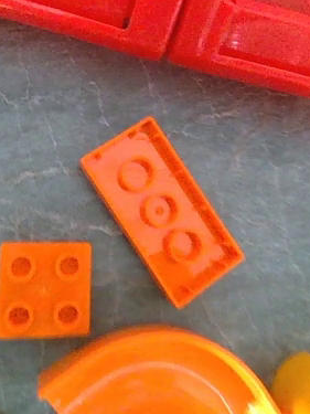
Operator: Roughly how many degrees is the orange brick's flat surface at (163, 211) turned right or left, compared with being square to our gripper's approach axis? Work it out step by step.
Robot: Normal (right, down, forward): (0.23, -0.03, -0.97)
Fingers: (-0.01, -0.55, 0.84)
Result: 16° right
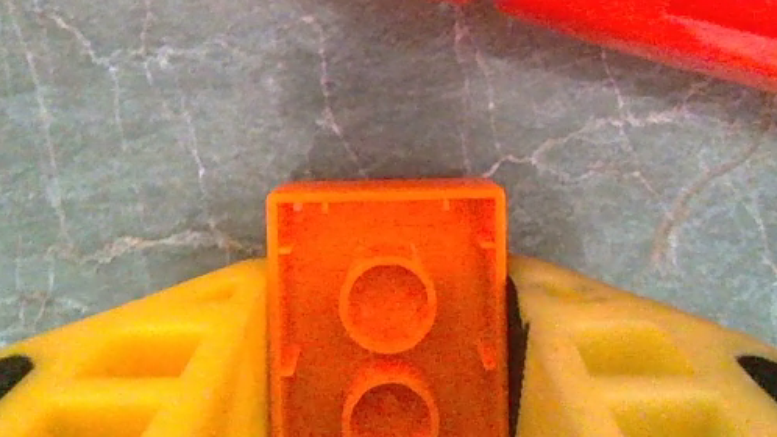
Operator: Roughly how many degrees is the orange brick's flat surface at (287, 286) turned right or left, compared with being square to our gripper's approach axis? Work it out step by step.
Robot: Normal (right, down, forward): (0.00, 0.18, -0.98)
Fingers: (0.02, -0.64, 0.77)
Result: 2° right
